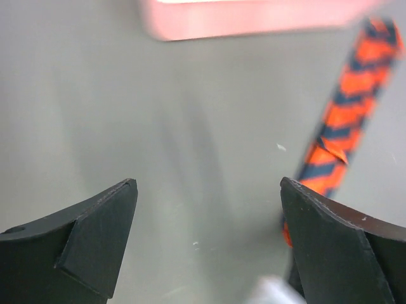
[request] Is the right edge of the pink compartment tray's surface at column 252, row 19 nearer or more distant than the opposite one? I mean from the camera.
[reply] More distant
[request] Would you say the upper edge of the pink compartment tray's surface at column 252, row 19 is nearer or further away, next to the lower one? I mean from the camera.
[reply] Nearer
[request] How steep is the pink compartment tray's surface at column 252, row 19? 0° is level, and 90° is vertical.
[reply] 84 degrees
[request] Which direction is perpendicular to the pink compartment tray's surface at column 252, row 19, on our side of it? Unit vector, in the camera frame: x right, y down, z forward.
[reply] (0.18, 0.98, 0.04)
